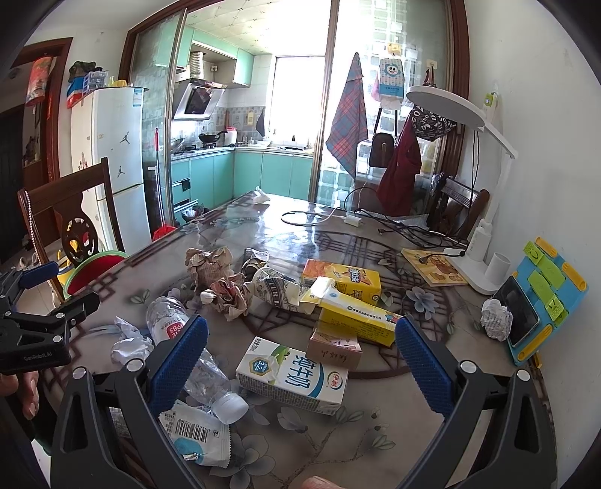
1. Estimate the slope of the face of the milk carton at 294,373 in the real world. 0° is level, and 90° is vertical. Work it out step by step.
Normal (right, down, forward): [0.11, -0.87, -0.48]
Up: [0.10, -0.88, -0.46]
Result: 1 degree.
